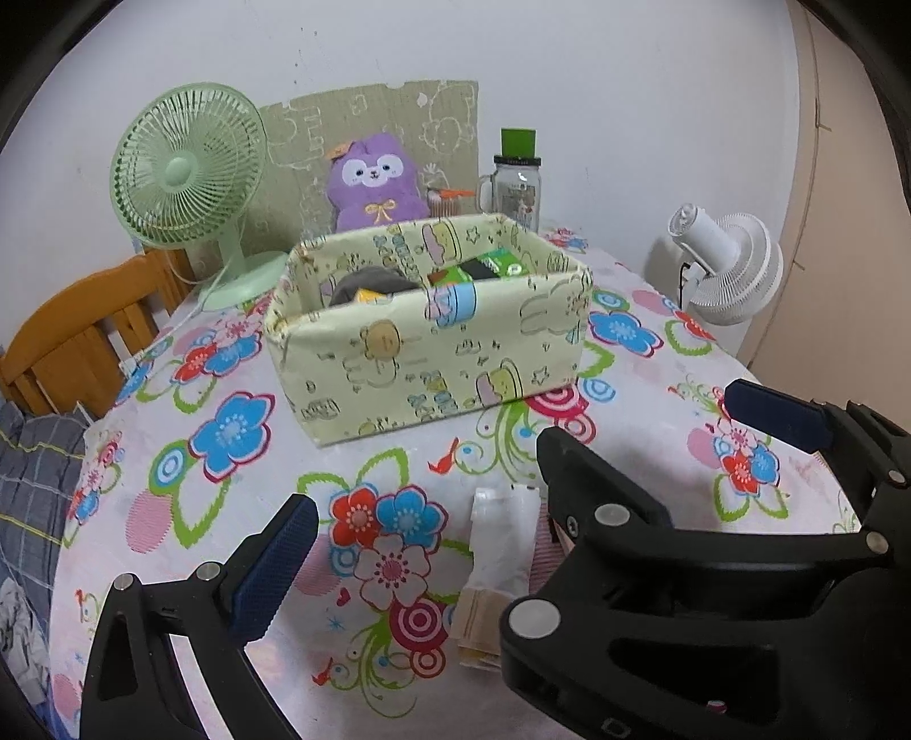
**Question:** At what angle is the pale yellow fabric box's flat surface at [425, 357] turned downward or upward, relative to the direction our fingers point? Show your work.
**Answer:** Normal (right, down, forward): (0.31, 0.62, -0.72)
Fingers: (0.00, -0.19, 0.98)
Result: down by 30 deg

